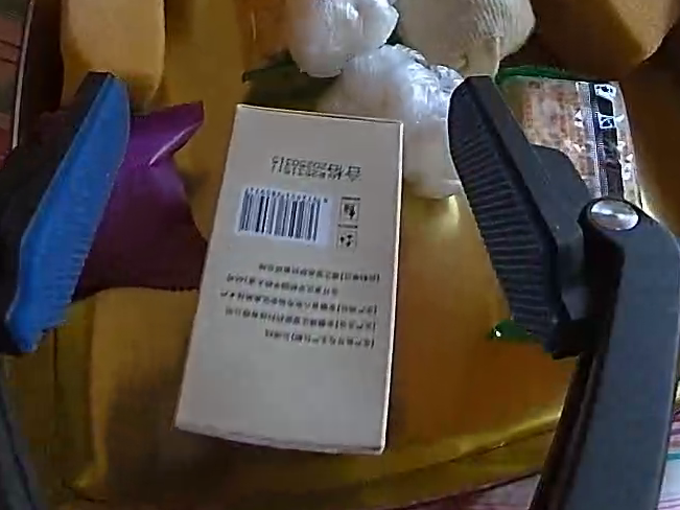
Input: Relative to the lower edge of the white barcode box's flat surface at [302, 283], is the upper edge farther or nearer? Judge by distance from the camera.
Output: farther
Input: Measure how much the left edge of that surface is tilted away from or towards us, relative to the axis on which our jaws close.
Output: 2° towards
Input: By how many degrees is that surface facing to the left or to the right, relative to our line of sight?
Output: 4° right
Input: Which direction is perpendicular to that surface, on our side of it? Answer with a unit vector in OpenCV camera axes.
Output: (0.11, -0.30, -0.95)
